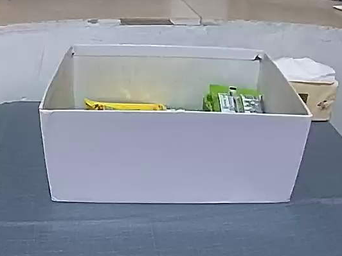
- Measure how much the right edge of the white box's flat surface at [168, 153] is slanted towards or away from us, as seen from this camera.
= Away by 4 degrees
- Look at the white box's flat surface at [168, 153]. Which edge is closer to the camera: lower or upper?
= Upper
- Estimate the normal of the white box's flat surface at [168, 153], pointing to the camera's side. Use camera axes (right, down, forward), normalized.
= x=0.07, y=0.53, z=-0.85
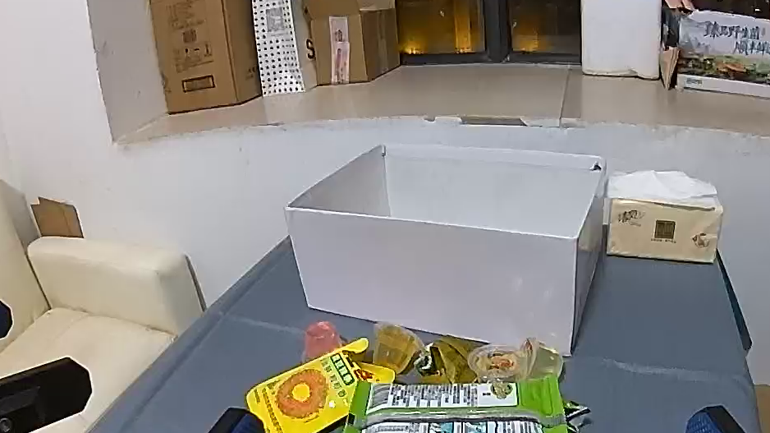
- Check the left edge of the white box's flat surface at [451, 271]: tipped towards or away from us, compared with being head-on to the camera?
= Away
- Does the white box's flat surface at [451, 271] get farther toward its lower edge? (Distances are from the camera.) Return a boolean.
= True
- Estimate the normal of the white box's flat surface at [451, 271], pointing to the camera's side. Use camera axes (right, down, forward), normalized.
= x=-0.46, y=0.43, z=-0.77
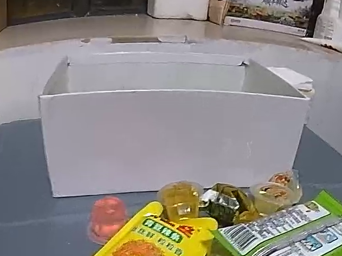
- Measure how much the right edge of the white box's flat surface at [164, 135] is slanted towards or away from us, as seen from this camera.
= Away by 9 degrees
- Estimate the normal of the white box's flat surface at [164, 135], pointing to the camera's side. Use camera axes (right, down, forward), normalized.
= x=0.16, y=0.42, z=-0.89
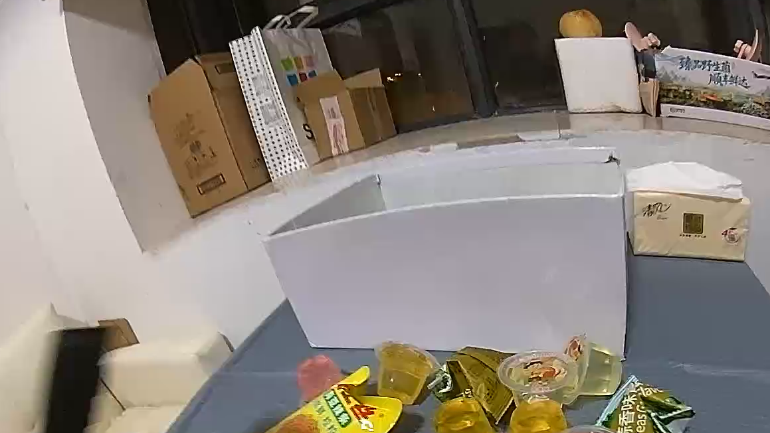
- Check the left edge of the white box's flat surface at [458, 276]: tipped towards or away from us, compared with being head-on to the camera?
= Away
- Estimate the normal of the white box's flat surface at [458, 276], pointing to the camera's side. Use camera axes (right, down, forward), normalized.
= x=-0.45, y=0.36, z=-0.82
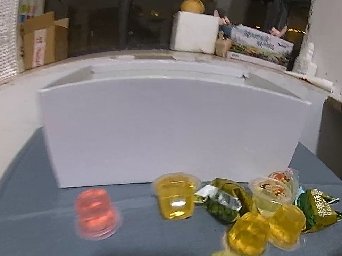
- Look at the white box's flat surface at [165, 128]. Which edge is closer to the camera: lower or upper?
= Upper
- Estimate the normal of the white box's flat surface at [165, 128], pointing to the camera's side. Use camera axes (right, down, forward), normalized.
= x=0.08, y=0.40, z=-0.91
